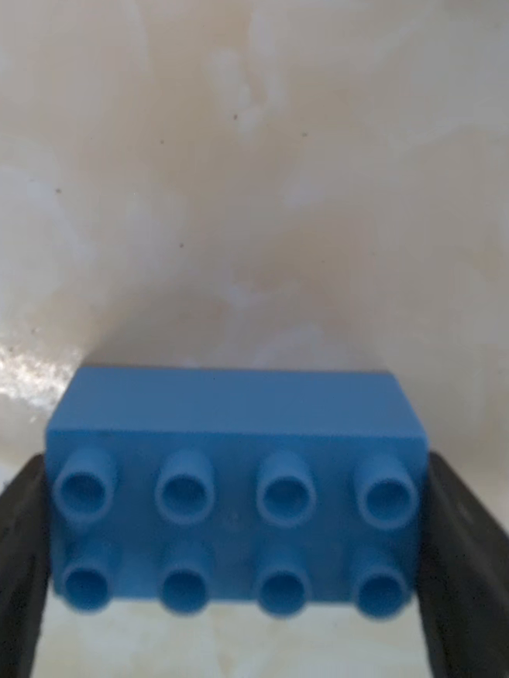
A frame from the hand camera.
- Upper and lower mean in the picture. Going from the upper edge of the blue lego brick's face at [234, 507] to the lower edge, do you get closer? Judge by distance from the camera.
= no
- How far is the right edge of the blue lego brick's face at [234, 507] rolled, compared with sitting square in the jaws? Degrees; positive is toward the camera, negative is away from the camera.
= 0
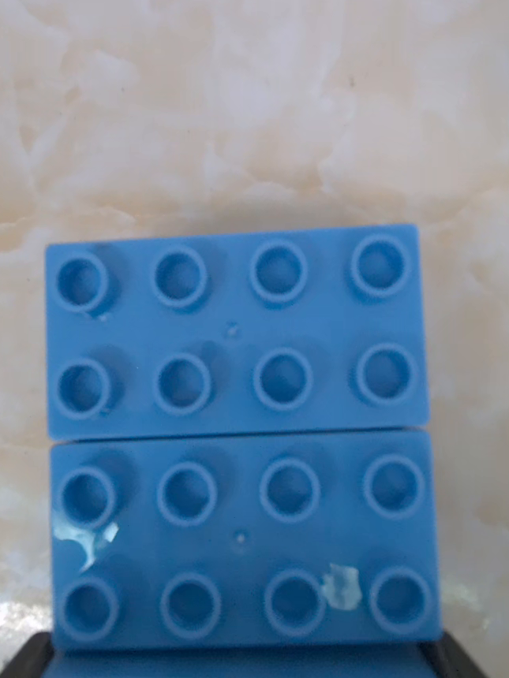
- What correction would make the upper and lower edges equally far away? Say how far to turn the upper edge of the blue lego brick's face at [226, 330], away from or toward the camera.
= turn it toward the camera by 8°
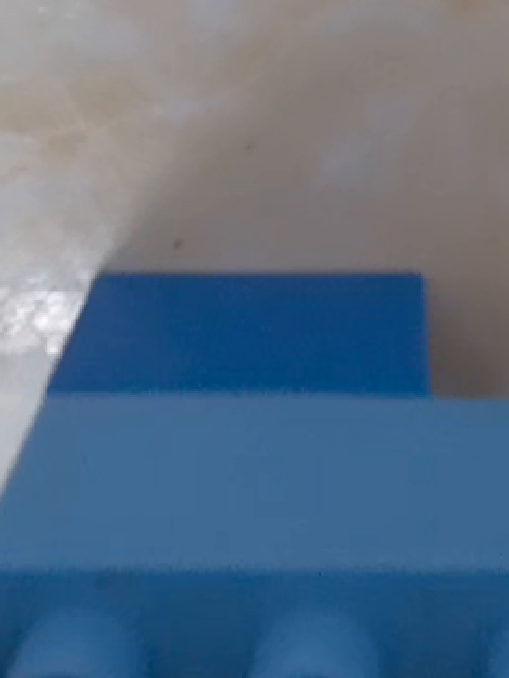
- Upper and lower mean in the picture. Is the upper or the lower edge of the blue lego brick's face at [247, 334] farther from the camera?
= the upper edge
